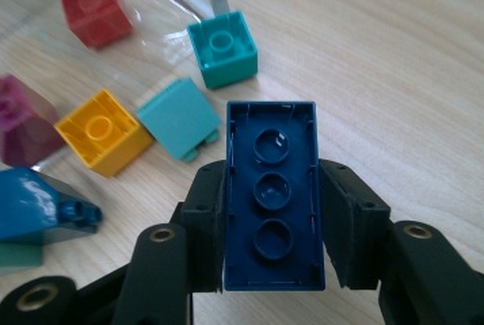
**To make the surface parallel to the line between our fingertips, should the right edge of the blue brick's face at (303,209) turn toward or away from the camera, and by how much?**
Turn it away from the camera by 1 deg

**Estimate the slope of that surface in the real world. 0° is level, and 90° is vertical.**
5 deg

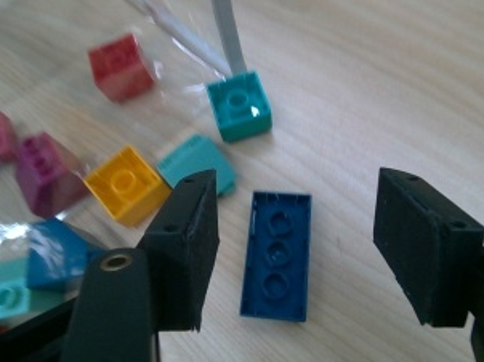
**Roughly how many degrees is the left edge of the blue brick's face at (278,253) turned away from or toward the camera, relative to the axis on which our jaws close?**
Away from the camera by 4 deg

